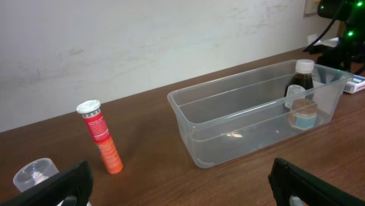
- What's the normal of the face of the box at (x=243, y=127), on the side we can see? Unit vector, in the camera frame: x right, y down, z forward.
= [0.32, 0.46, -0.82]
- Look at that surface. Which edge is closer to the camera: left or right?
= the left edge
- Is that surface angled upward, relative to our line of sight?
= no
